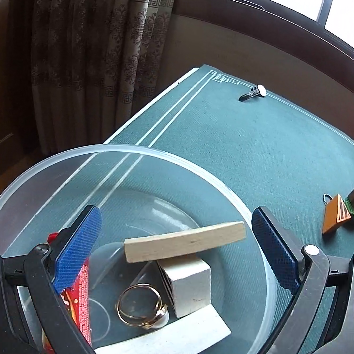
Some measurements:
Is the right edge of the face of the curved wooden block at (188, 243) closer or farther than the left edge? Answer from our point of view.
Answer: Farther
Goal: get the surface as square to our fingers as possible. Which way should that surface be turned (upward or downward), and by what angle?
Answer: Turn it 30 deg down
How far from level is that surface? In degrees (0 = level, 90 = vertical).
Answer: 32 deg
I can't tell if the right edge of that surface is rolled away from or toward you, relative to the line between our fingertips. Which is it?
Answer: Away
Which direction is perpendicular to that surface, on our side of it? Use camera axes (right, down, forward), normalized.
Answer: [0.24, -0.13, -0.96]
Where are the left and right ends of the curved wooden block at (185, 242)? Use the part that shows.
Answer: (124, 251) and (245, 228)
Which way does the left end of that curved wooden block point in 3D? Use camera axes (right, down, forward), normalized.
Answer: [-0.96, 0.10, -0.25]
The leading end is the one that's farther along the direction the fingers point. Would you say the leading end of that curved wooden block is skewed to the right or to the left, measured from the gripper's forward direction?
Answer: Right
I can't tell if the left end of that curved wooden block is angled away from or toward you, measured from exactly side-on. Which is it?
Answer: Toward
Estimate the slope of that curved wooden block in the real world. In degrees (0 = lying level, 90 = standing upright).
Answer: 4 deg
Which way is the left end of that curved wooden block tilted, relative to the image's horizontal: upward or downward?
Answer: Down
